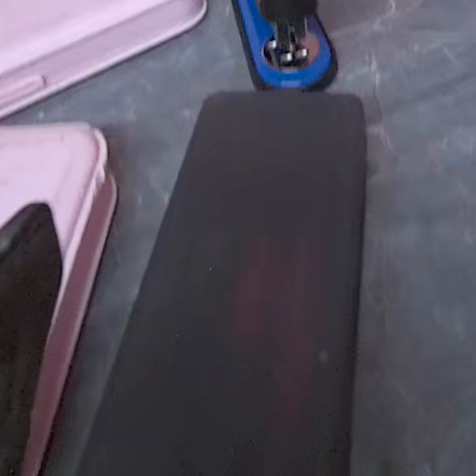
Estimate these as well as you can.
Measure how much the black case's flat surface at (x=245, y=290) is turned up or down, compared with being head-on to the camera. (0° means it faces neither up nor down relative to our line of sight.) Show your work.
Normal (right, down, forward): x=-0.12, y=-0.61, z=-0.79
Result: up by 34 degrees
